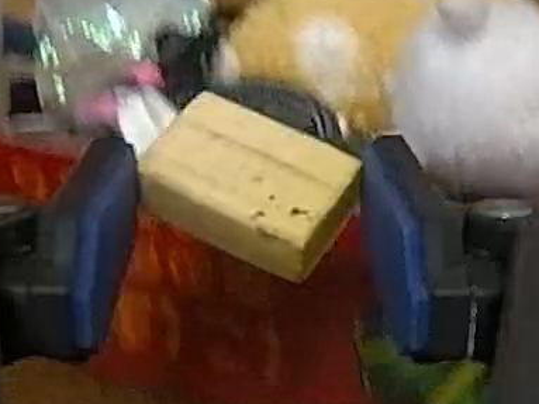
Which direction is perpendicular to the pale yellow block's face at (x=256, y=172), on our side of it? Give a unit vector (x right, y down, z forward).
x=0.07, y=-0.60, z=-0.79
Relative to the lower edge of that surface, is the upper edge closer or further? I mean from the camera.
Further
